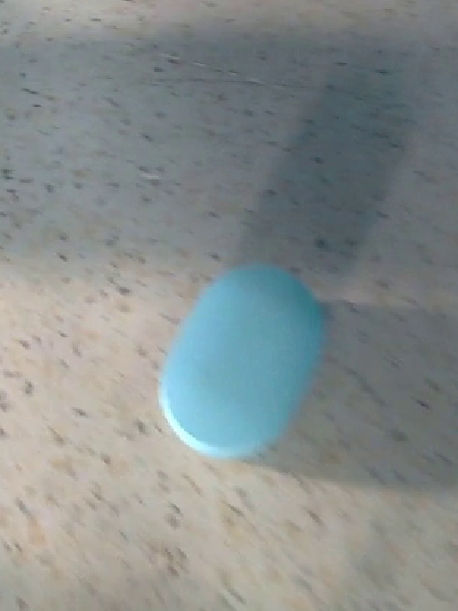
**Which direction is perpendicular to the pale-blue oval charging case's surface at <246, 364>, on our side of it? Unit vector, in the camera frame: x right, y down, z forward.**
x=0.06, y=-0.40, z=-0.91

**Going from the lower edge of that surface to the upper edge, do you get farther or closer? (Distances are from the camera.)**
Farther.

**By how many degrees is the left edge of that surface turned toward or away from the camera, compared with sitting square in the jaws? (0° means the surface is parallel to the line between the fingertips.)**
3° toward the camera.

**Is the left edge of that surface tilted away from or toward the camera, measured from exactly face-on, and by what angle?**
5° toward the camera.

